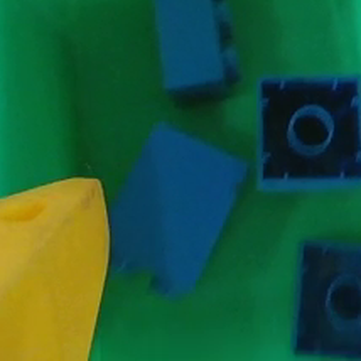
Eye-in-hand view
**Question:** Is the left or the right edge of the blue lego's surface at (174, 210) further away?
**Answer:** Left

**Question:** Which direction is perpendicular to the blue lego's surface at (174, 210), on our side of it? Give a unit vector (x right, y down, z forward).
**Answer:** x=-0.16, y=-0.06, z=-0.99

